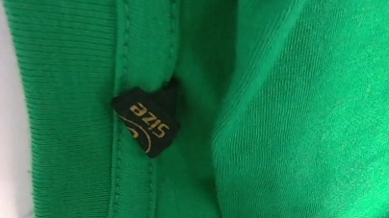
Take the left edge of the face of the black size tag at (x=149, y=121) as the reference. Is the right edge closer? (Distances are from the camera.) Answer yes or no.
No
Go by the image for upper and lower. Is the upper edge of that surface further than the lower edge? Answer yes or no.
No
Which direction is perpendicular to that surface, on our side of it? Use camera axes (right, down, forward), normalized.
(0.37, 0.48, -0.79)
